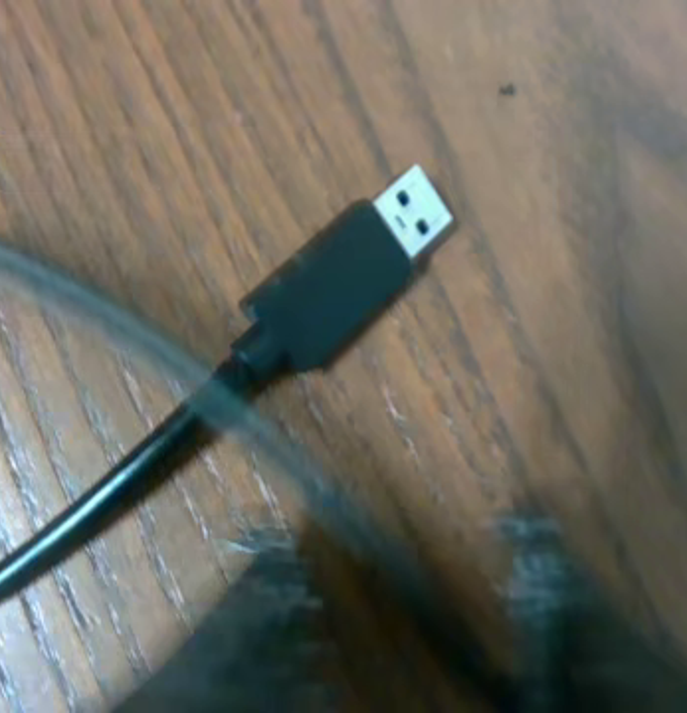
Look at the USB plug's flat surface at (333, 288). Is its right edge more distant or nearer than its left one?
more distant
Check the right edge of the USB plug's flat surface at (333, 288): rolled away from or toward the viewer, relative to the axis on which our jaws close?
away
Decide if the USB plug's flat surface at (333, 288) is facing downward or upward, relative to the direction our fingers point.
up
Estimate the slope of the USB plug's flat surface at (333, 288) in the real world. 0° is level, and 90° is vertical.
8 deg
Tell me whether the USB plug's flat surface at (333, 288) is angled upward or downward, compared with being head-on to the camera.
up
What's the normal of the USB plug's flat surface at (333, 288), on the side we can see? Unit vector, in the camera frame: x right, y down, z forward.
(0.20, -0.11, -0.97)
